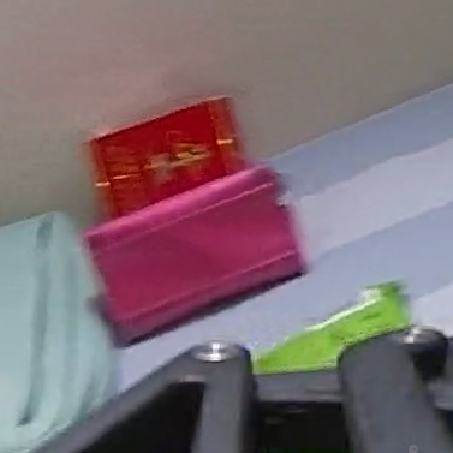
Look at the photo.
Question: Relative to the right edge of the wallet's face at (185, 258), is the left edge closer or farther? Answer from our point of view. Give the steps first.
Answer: Normal (right, down, forward): (-0.12, 0.17, -0.98)
Result: farther

